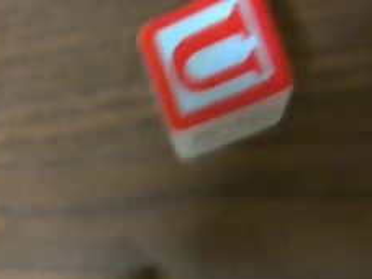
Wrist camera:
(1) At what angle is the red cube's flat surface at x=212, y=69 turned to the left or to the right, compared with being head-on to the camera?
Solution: To the left by 3 degrees.
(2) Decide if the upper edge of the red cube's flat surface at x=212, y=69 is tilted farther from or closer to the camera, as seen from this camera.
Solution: Farther from the camera.
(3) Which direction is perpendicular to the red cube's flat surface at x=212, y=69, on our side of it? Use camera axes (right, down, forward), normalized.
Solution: [-0.08, -0.24, -0.97]
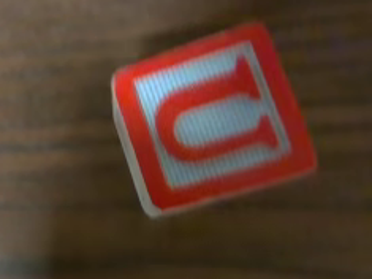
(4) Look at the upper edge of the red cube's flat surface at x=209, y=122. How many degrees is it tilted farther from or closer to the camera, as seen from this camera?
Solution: Farther from the camera by 12 degrees.
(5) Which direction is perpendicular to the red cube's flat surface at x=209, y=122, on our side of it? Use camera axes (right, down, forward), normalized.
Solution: [0.11, -0.18, -0.98]
